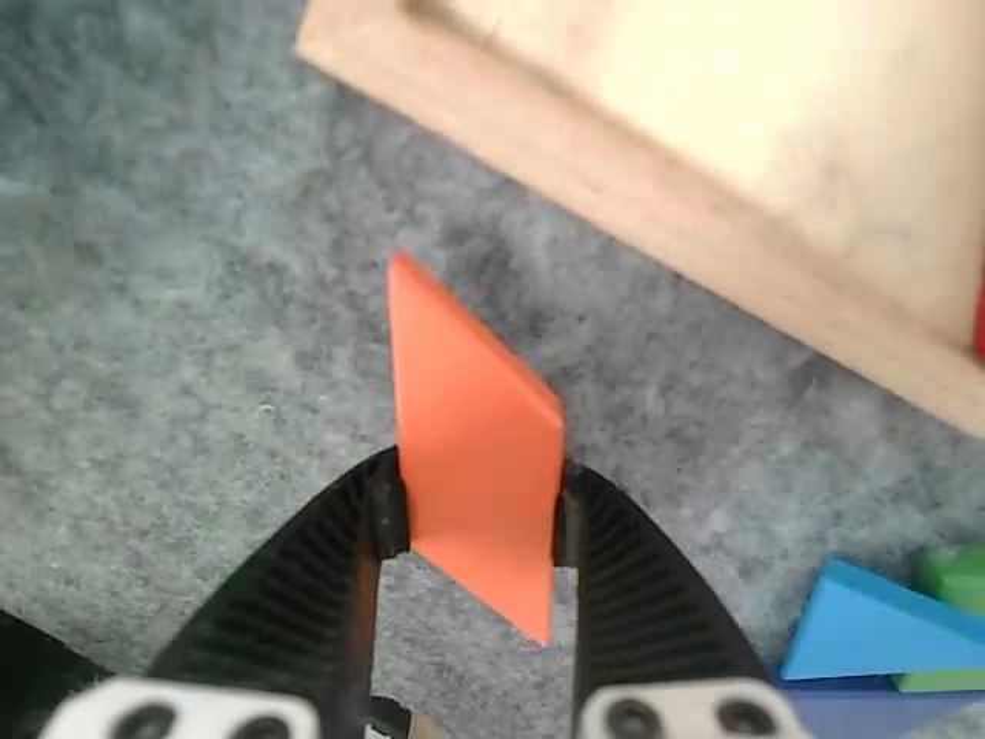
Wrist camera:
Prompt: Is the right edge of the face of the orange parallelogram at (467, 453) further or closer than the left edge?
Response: Closer

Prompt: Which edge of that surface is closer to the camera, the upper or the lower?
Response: The upper edge

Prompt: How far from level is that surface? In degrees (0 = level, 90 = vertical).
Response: 8 degrees

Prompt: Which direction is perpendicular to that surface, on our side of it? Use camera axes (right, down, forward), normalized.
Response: x=-0.20, y=0.55, z=-0.81

